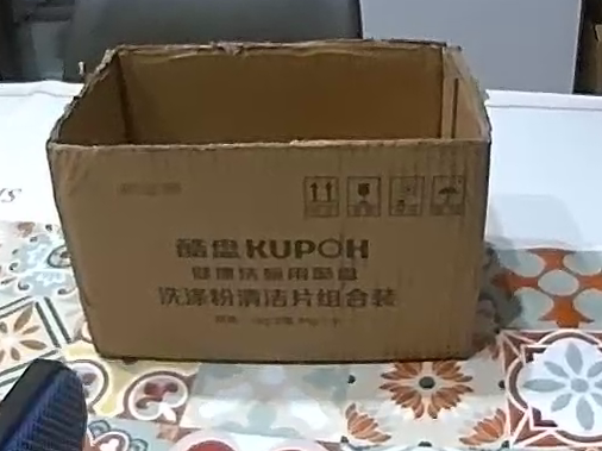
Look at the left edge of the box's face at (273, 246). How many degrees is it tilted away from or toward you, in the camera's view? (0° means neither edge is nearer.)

6° away

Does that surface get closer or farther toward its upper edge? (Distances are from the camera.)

closer

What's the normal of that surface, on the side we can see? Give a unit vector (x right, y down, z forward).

(-0.05, 0.57, -0.82)

